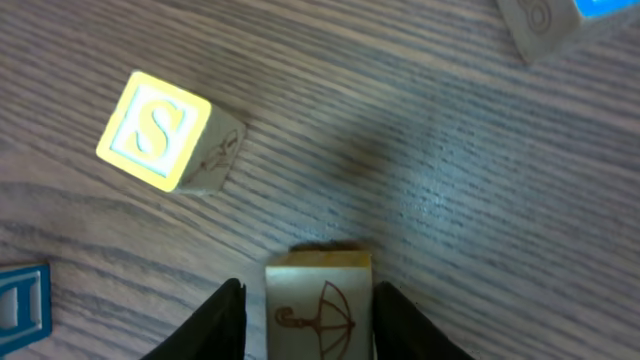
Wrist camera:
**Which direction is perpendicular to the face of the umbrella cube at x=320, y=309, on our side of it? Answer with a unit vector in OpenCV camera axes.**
[-0.07, -0.09, -0.99]

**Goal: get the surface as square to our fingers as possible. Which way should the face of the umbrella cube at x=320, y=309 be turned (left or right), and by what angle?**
turn it right by 5°

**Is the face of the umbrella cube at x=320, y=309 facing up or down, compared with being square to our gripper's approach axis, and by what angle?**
up by 30°

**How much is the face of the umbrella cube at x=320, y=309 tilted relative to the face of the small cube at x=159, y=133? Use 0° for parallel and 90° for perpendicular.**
4°

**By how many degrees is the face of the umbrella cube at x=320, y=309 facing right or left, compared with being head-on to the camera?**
left by 4°

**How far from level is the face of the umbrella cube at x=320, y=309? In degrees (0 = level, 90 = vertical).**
4°

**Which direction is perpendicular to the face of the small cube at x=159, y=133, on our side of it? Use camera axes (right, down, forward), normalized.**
[-0.13, -0.06, -0.99]

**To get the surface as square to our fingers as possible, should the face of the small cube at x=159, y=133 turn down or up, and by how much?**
turn it down by 28°

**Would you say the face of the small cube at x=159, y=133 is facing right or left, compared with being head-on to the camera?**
left

